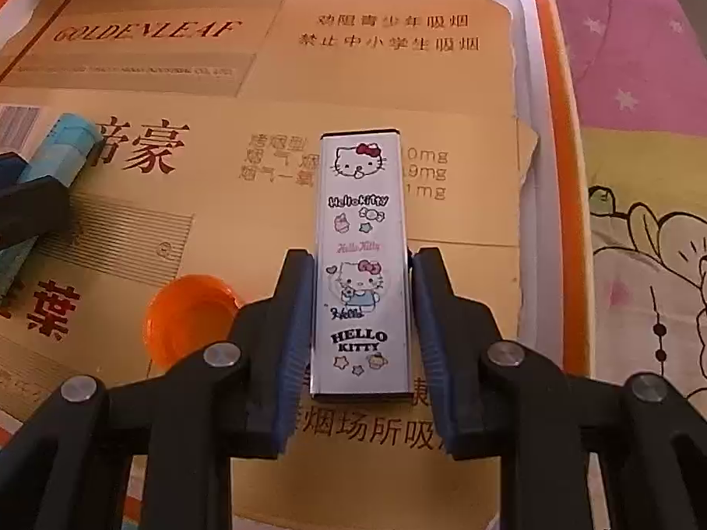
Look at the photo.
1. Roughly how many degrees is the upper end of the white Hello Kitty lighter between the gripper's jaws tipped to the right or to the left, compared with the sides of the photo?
Left by 2 deg
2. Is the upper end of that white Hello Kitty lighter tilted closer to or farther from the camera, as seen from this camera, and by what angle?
Farther by 22 deg
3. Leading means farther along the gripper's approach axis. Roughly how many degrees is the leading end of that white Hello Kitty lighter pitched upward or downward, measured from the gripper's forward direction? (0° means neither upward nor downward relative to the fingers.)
Up by 40 deg
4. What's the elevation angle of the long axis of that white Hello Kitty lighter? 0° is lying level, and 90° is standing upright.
2 deg
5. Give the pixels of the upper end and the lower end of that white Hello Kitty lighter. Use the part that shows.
(357, 130) and (364, 398)
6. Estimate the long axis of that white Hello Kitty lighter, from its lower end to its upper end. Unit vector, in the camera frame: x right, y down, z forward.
x=-0.02, y=-0.94, z=0.34
